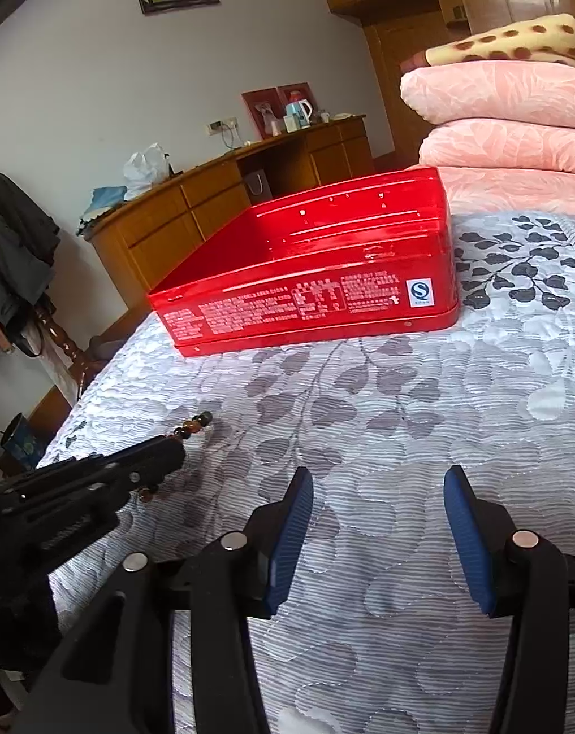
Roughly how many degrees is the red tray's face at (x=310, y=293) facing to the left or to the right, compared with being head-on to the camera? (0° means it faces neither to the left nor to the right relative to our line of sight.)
Left by 19°.

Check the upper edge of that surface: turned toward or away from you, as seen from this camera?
Toward.

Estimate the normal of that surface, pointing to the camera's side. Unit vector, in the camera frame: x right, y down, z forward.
x=-0.31, y=0.67, z=-0.68

